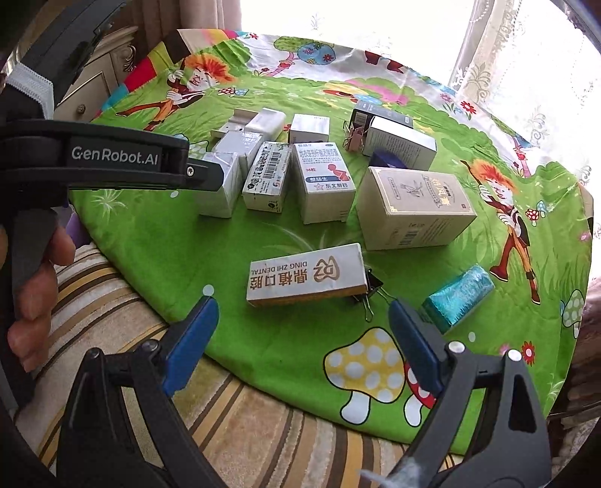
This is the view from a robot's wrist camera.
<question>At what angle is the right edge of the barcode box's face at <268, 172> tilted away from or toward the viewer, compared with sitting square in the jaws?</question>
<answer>2 deg away from the viewer</answer>
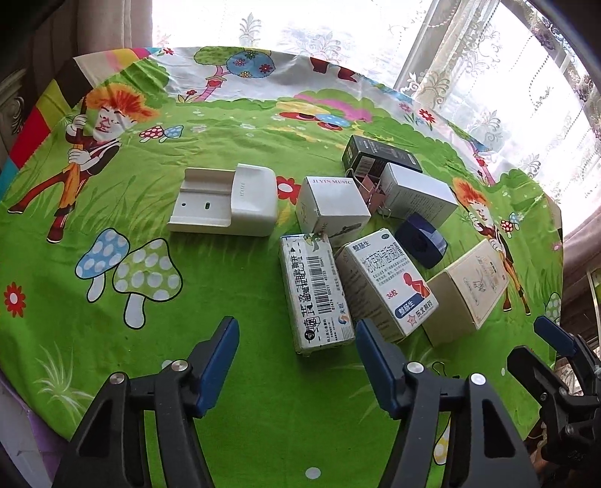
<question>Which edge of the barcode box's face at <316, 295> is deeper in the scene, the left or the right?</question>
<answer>the right edge</answer>
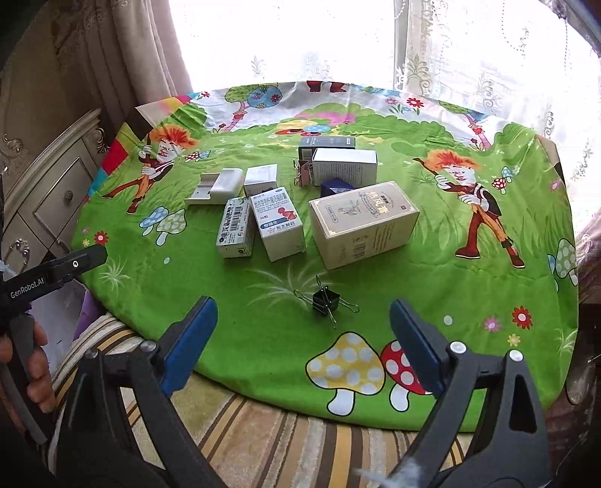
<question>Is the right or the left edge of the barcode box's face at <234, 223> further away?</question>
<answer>the left edge</answer>
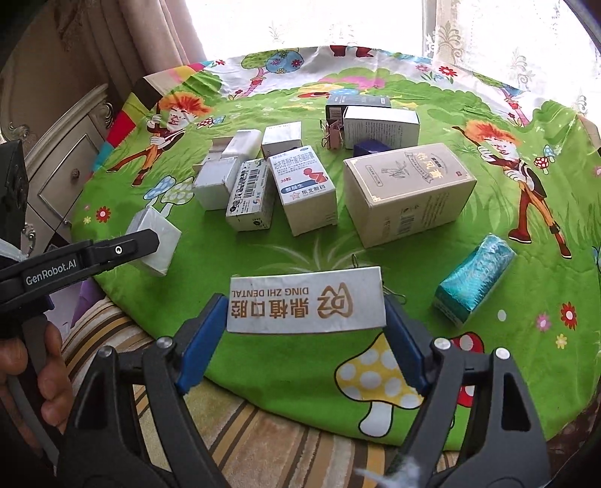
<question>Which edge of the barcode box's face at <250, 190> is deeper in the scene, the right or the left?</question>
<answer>the left edge</answer>
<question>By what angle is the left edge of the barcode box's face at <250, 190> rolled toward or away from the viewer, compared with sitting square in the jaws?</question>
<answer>12 deg away from the viewer</answer>
